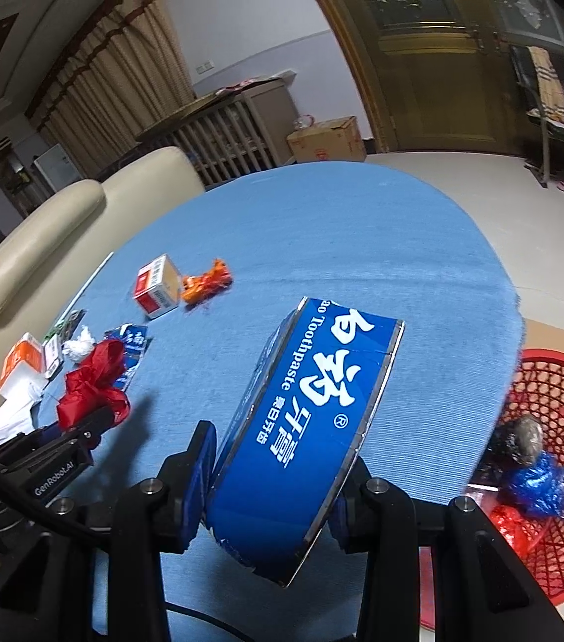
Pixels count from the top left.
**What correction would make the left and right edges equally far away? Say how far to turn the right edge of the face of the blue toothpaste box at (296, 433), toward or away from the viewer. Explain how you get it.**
Normal (right, down, forward): x=-0.11, y=-0.37, z=-0.92
Result: turn it 3° away from the viewer

